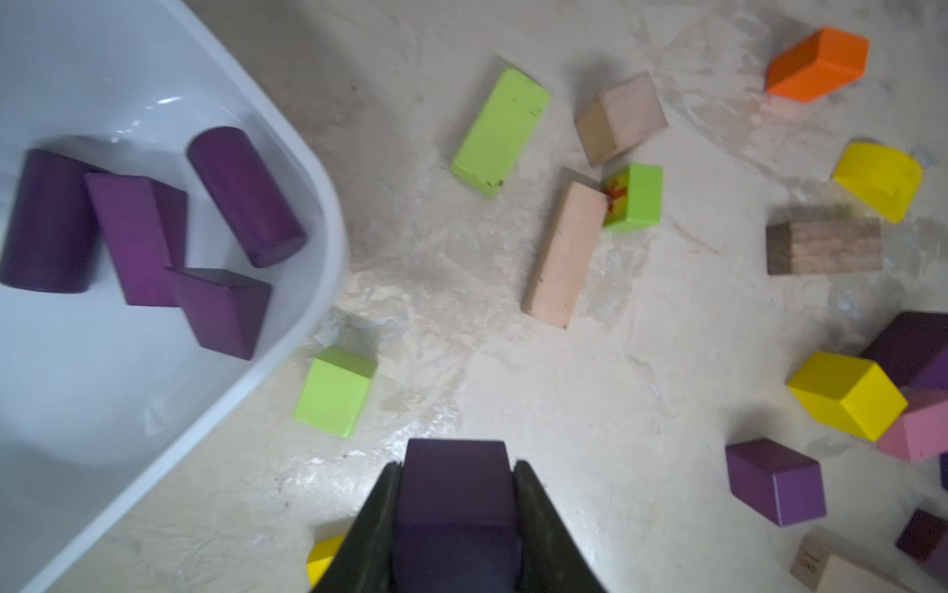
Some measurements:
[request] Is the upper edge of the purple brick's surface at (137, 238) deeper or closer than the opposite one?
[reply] Closer.
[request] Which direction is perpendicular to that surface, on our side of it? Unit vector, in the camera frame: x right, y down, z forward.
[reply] [0.13, 0.35, -0.93]
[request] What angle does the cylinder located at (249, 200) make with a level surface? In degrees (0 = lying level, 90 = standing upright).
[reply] 1 degree.
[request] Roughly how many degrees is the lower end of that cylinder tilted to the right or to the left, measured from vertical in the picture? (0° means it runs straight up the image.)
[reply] To the right by 30 degrees.
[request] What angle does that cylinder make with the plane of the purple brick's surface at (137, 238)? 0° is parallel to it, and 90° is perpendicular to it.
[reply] 18 degrees.
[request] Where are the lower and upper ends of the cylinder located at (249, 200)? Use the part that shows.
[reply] (283, 260) and (208, 129)
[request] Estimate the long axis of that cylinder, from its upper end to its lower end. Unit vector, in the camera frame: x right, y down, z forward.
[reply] [0.51, 0.86, 0.07]
